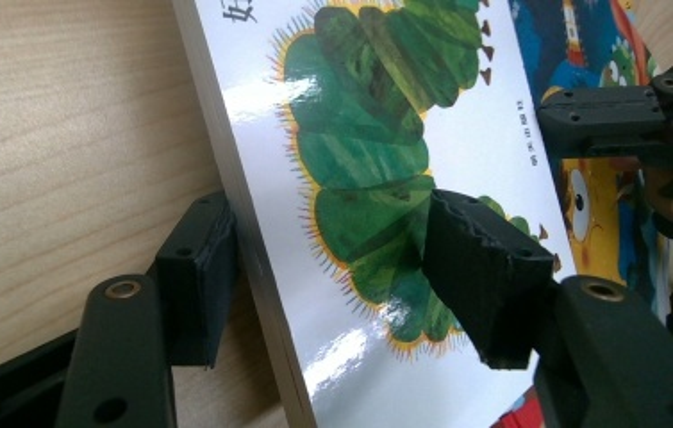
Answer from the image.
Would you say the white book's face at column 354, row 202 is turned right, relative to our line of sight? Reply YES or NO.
YES
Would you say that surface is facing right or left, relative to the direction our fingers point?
right
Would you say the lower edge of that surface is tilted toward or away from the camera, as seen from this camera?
toward the camera
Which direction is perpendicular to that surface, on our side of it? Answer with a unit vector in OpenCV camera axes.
x=0.59, y=-0.11, z=-0.80
